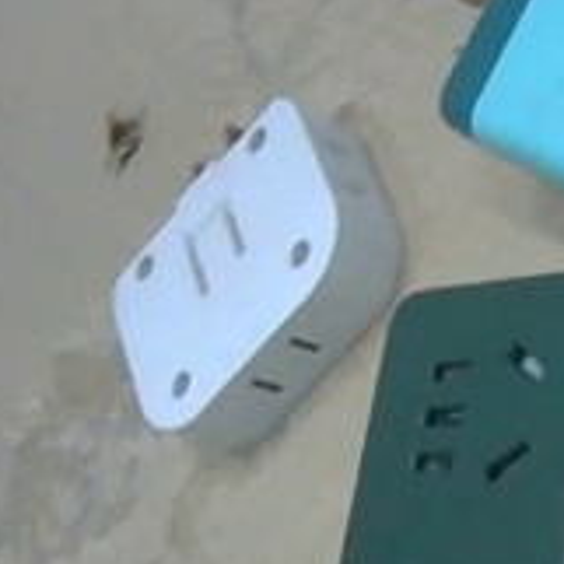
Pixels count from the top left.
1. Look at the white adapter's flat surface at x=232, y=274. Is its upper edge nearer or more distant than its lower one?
more distant
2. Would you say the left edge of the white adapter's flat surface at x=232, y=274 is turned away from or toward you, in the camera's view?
away from me
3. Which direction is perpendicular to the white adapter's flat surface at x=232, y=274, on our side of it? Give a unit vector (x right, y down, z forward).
[-0.80, -0.32, -0.51]
